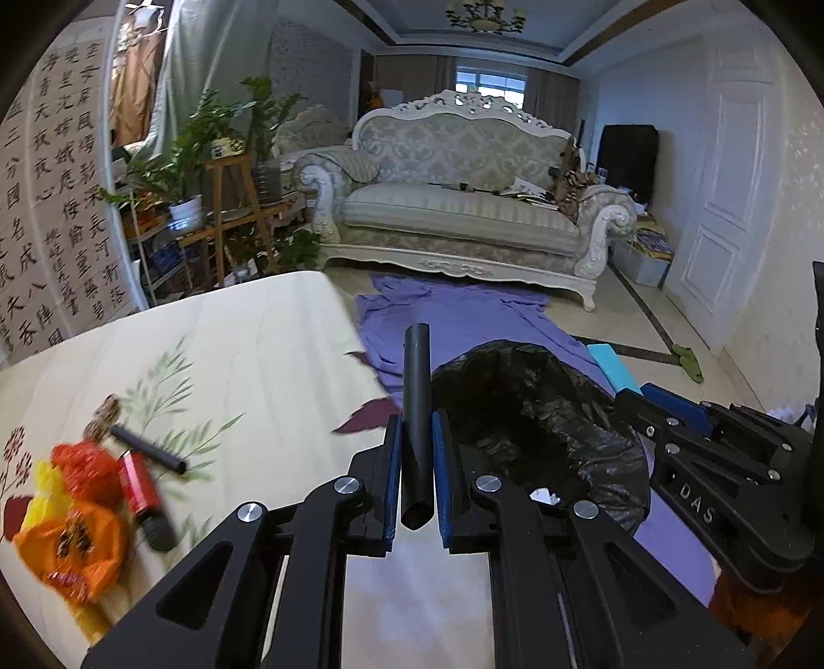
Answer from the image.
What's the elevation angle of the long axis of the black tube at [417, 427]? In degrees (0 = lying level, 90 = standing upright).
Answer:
8°.
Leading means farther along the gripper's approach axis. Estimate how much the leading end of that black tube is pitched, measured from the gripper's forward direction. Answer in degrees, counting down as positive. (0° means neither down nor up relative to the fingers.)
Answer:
-31
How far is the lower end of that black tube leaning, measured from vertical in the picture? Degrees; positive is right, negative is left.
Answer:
0
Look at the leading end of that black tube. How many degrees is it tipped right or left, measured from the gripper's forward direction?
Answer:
1° right.
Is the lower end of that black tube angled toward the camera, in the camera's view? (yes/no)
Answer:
Yes.
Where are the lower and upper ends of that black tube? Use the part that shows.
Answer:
[417, 529] and [417, 323]
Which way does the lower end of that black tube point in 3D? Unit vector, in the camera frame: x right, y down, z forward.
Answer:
x=-0.01, y=0.70, z=-0.72
